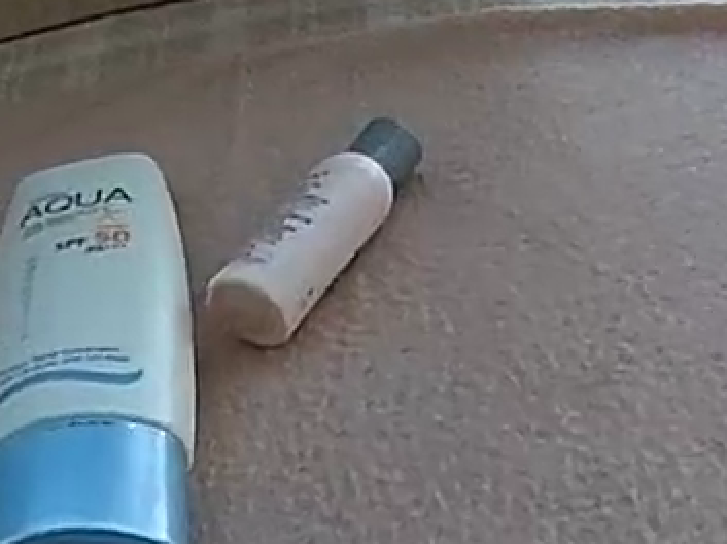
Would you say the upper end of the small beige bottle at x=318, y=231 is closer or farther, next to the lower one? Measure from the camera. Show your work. Ends: upper x=409, y=129; lower x=229, y=334
Axis, lower to upper (right, down, forward): x=0.48, y=-0.60, z=0.64
Result: Farther
